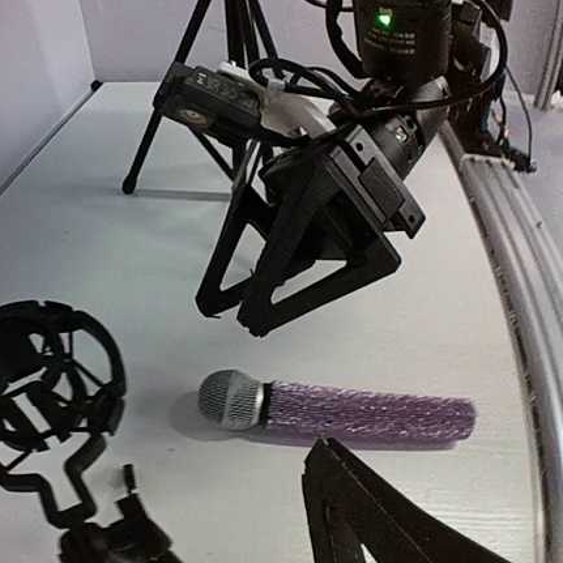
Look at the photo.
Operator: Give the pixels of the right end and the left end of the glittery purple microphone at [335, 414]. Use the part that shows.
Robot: [474, 422] and [198, 395]
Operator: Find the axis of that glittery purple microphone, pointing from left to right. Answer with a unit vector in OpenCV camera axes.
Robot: x=0.99, y=0.13, z=0.08
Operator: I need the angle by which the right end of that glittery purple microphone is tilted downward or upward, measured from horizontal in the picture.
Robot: 6° downward.
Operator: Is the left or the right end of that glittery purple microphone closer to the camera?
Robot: The left end.
